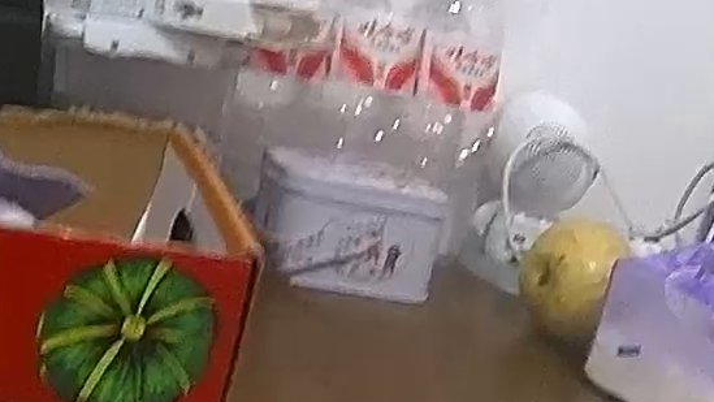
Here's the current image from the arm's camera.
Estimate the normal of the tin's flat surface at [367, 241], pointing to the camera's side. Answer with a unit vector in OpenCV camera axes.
[0.38, 0.20, -0.91]
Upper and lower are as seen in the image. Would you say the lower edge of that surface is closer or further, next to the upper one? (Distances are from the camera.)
Further
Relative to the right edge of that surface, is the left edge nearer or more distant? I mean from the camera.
Nearer
